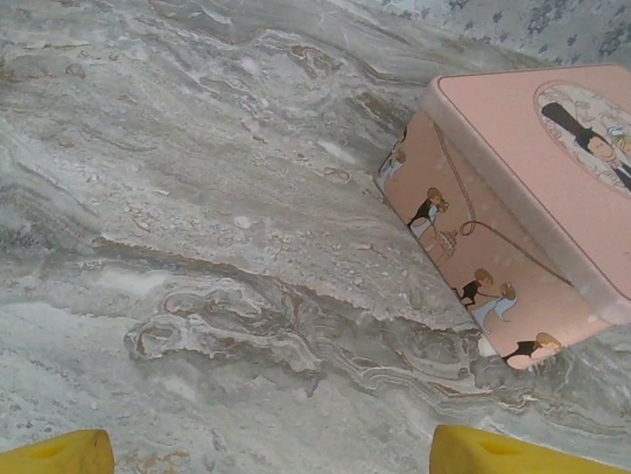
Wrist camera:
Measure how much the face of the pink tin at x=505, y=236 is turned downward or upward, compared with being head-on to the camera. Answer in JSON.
{"direction": "down", "degrees": 15}

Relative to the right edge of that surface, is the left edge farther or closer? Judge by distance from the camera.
Farther.

